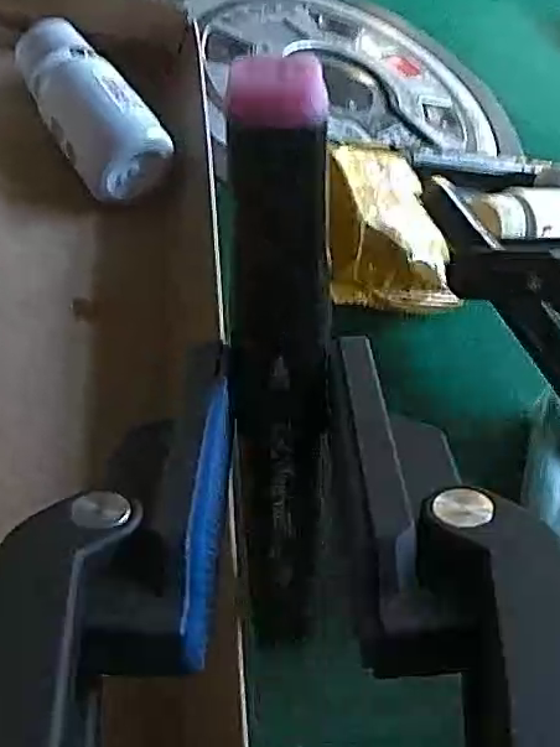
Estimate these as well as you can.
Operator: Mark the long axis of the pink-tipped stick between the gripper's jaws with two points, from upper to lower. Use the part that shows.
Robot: (276, 56) and (285, 642)
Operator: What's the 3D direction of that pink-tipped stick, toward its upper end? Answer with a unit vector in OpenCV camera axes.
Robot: (-0.02, -0.88, -0.48)
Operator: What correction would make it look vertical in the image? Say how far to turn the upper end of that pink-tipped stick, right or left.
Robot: Turn it 1° right.
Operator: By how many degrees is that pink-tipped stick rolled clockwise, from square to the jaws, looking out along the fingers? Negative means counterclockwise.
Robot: -1
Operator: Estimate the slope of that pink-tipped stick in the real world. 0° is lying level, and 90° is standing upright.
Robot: 55°.
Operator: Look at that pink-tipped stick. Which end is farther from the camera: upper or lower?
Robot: Lower.
